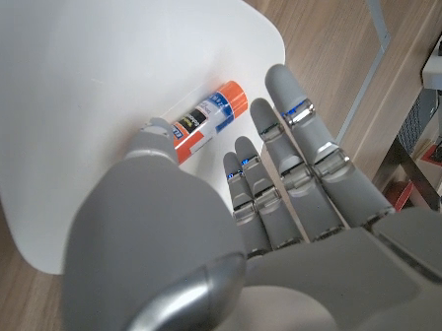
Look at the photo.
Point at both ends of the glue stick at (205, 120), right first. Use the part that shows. (240, 87) and (171, 153)
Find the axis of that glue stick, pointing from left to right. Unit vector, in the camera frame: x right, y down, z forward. [0.66, -0.66, 0.35]
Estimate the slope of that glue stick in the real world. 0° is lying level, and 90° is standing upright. 6 degrees
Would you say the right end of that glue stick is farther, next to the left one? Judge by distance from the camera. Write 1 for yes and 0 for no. 1
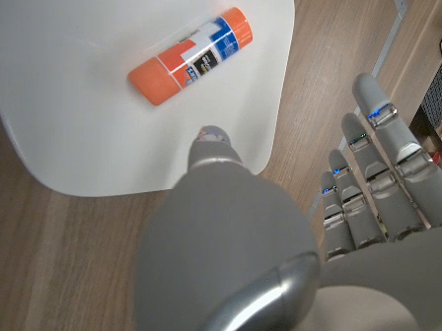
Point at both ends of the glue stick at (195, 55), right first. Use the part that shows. (246, 19) and (142, 93)
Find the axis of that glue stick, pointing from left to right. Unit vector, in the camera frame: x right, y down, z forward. [0.75, -0.66, -0.01]
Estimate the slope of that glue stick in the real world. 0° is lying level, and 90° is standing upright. 2 degrees
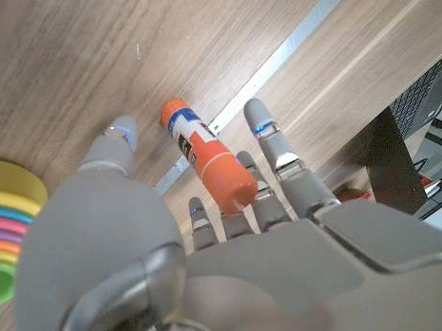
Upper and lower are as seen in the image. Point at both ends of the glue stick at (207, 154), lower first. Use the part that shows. (245, 206) and (168, 102)
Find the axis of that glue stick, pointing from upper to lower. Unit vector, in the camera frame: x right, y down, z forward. [0.50, 0.59, -0.63]
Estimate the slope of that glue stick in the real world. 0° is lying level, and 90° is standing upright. 88 degrees
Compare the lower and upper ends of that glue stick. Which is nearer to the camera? The lower end
